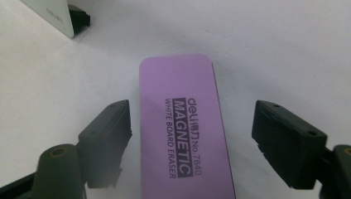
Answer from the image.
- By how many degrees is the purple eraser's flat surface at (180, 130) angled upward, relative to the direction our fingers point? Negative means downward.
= 38
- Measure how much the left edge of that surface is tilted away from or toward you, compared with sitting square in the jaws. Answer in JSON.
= {"direction": "away", "degrees": 2}
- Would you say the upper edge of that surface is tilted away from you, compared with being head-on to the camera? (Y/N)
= Y
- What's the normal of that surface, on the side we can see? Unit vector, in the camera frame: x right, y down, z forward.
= x=-0.02, y=-0.33, z=-0.94
